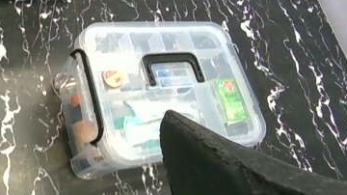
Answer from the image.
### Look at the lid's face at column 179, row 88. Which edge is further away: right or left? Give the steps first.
Normal (right, down, forward): (0.55, -0.33, -0.77)
Result: right

